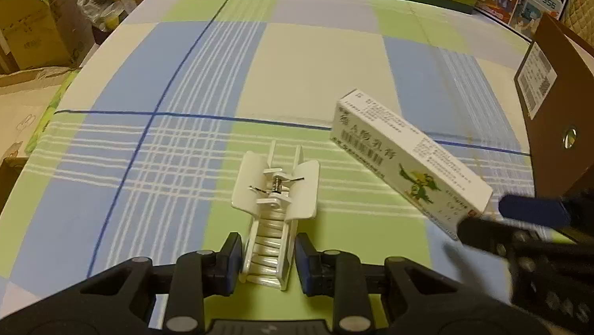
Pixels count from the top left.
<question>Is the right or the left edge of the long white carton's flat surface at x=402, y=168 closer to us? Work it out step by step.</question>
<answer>Normal (right, down, forward): x=-0.71, y=0.51, z=-0.48
Result: Right.</answer>
